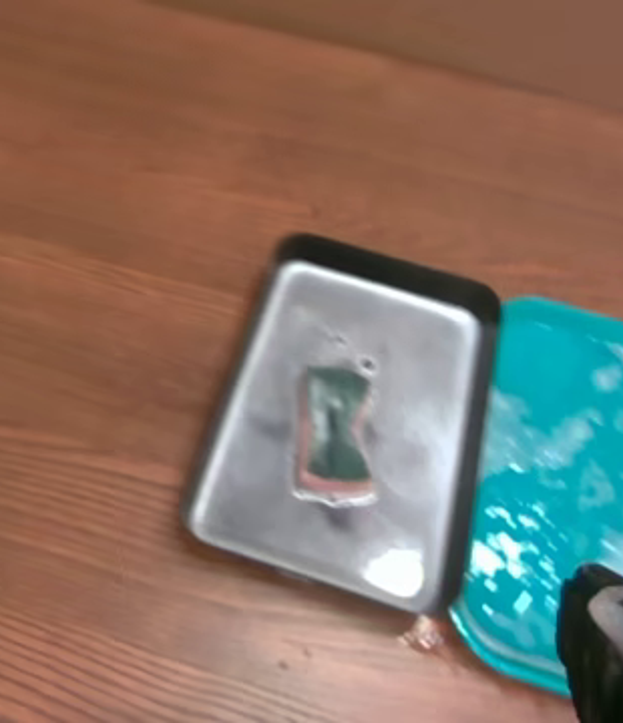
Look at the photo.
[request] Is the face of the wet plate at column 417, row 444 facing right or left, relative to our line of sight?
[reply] right
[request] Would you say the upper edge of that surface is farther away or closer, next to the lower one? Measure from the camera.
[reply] farther away
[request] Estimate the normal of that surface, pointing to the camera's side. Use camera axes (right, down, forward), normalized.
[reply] [0.15, -0.48, -0.87]
